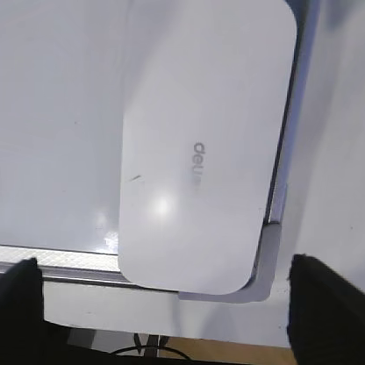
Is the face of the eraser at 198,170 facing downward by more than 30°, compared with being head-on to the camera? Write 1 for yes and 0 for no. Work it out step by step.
Normal (right, down, forward): x=0.01, y=0.37, z=-0.93
Result: 0

